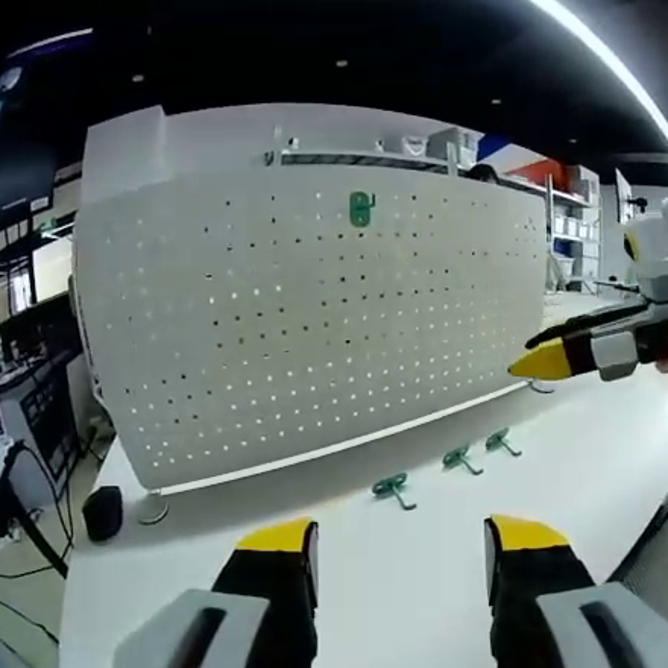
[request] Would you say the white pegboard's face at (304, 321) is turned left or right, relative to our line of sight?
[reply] Right
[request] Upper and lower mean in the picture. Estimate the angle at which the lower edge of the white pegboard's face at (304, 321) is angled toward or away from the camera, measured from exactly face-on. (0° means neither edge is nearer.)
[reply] Away by 10 deg
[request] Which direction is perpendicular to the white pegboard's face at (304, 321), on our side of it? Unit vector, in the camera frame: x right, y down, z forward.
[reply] (0.32, 0.21, -0.93)
